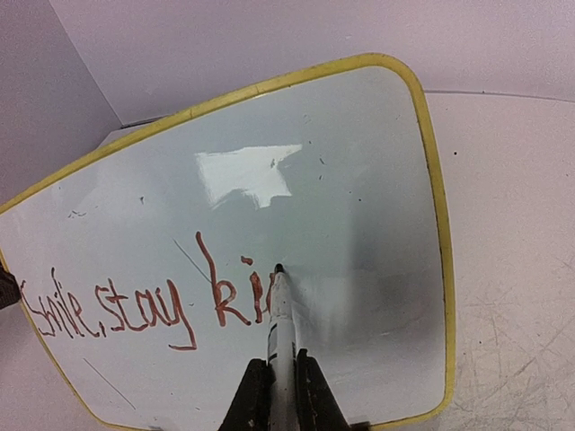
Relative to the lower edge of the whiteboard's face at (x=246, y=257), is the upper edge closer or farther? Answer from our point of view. closer
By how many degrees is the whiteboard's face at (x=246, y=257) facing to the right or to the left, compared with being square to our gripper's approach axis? left by 8°
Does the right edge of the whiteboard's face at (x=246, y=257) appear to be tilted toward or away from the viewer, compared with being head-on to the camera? toward
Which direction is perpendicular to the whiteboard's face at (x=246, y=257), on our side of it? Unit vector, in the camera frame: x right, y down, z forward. (-0.12, 0.27, -0.96)
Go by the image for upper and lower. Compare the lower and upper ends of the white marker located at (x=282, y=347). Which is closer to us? lower
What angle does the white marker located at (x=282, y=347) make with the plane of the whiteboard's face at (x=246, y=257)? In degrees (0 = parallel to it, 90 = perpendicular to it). 81°
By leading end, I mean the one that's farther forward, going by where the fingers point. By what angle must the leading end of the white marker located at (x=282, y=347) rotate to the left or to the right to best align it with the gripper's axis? turn it right by 1°
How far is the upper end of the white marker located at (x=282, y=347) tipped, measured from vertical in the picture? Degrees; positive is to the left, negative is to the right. 1
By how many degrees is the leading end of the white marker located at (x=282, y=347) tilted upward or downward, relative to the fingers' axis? down by 12°
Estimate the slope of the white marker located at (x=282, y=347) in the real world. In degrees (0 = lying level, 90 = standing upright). 33°
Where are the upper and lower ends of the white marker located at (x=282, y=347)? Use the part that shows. (x=280, y=264) and (x=284, y=430)
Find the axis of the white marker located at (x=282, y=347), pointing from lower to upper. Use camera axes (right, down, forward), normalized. (-0.03, -0.25, 0.97)
